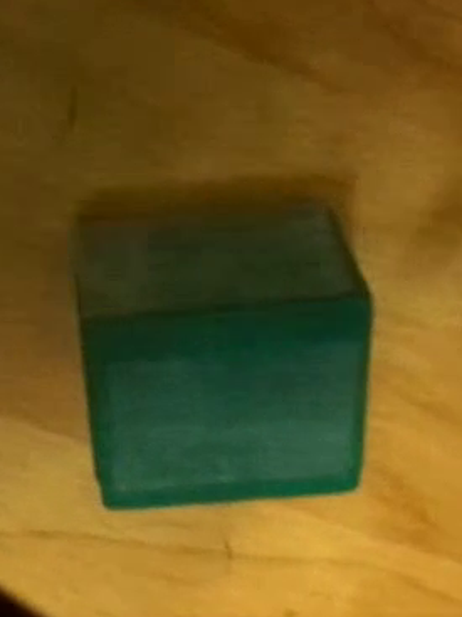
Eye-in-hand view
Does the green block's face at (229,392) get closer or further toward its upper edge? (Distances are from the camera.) Closer.
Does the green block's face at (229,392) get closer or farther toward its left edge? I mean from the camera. Closer.
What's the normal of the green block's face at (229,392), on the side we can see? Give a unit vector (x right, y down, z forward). (0.12, 0.47, -0.87)
